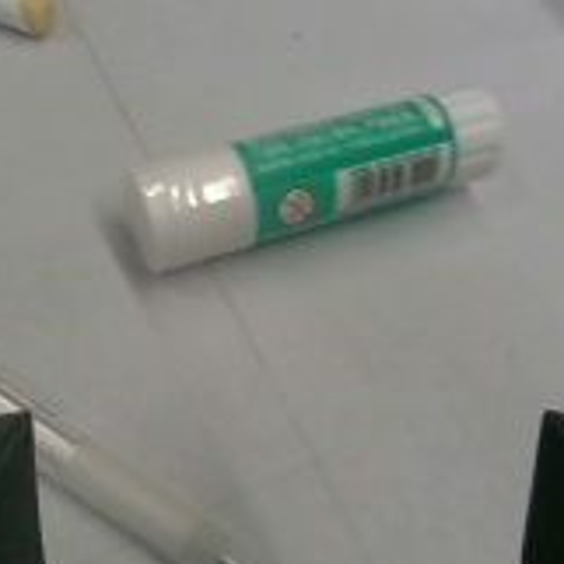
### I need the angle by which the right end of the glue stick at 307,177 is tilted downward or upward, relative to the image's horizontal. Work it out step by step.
Ends: right 499,125; left 131,225
Result: 15° upward

